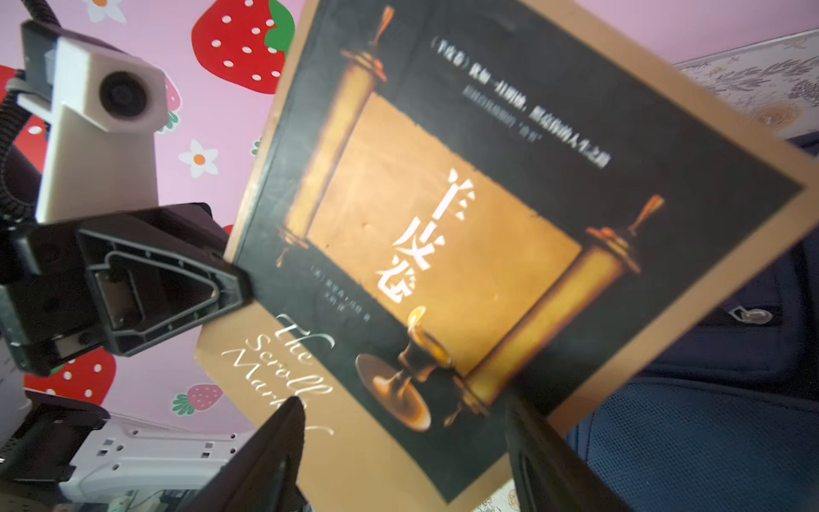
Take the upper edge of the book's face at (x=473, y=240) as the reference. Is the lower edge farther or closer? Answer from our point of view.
Farther

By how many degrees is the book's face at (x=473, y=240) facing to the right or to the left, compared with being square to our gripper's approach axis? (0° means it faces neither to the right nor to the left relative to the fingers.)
21 degrees left

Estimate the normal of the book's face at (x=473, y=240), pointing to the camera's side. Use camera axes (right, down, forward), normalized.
x=-0.33, y=0.24, z=-0.91

